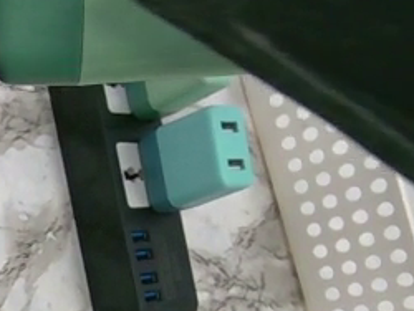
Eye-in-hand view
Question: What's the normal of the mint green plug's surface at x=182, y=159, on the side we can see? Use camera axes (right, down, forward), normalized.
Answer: x=-0.61, y=0.00, z=-0.79

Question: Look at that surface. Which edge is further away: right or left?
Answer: left

